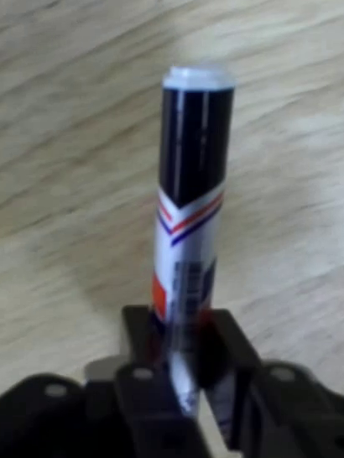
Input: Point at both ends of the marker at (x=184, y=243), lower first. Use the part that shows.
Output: (x=174, y=412) and (x=195, y=67)
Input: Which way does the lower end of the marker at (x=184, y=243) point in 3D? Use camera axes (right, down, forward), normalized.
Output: x=-0.04, y=0.92, z=0.39
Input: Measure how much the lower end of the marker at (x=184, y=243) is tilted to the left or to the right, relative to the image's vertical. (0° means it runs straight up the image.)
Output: 3° to the left
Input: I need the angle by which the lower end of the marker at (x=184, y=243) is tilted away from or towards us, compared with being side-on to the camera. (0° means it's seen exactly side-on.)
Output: 26° away from us
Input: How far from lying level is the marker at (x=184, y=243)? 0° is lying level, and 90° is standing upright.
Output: 6°
